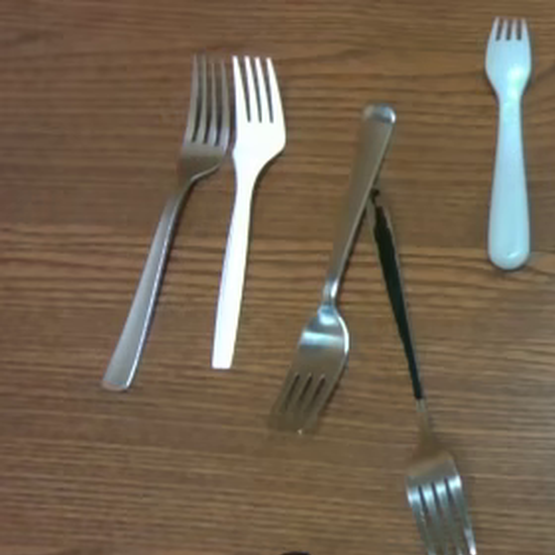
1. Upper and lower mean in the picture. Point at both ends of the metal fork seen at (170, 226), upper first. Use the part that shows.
(229, 66) and (112, 389)
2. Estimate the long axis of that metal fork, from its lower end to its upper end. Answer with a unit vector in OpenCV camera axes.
(0.28, -0.93, 0.24)
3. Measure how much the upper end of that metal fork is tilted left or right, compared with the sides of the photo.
20° right
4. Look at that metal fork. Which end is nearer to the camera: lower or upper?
Lower
